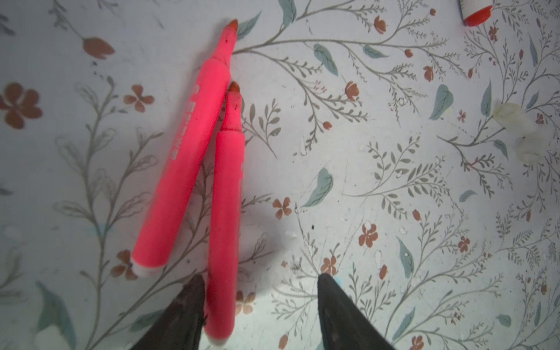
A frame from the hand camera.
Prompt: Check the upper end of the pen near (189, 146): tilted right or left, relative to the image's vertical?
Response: right

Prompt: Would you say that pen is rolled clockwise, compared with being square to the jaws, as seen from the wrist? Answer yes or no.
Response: yes

